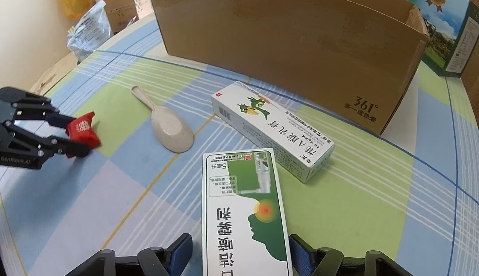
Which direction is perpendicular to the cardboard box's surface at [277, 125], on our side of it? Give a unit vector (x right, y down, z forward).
x=-0.06, y=-0.65, z=-0.76
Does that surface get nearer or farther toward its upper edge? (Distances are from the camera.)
farther
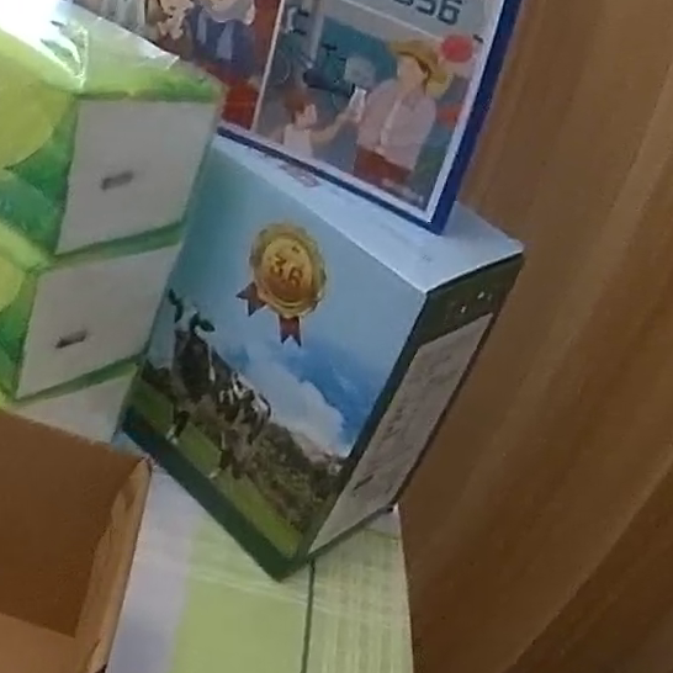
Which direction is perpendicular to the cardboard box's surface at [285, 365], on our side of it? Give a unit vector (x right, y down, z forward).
x=-0.54, y=0.23, z=-0.81
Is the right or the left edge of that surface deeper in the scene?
left
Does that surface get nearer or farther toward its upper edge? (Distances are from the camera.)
nearer
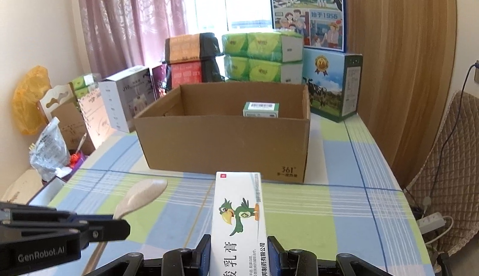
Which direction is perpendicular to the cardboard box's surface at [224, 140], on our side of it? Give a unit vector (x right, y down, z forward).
x=-0.23, y=0.51, z=-0.83
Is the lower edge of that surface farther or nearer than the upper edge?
farther
